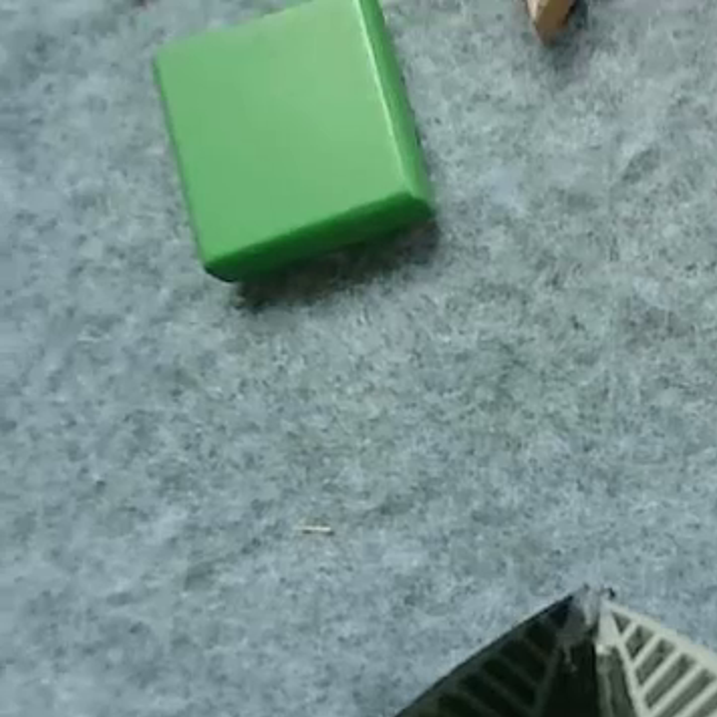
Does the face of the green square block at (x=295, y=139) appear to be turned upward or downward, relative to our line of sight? upward
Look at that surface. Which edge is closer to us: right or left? the right edge
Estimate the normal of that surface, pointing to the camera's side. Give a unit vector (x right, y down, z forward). [-0.37, -0.21, -0.91]
